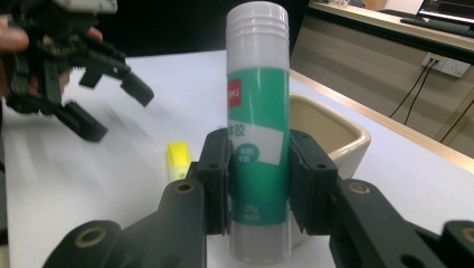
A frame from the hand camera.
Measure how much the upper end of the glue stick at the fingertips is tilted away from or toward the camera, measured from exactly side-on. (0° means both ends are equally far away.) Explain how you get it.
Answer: Ends: upper (x=257, y=2); lower (x=258, y=262)
Axis, lower to upper (right, down, forward): (0.00, -1.00, 0.02)
Result: 2° away
